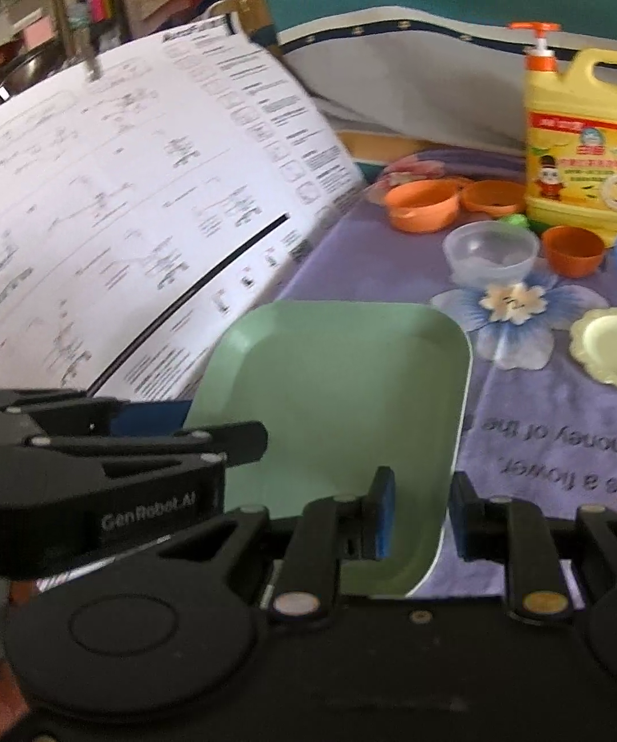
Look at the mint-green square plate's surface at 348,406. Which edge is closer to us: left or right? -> The right edge.
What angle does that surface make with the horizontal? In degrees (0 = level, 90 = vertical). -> 16 deg.
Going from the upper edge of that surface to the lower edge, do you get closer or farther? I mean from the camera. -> Closer.
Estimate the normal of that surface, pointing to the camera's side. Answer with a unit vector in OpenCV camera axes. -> (-0.46, -0.46, -0.76)
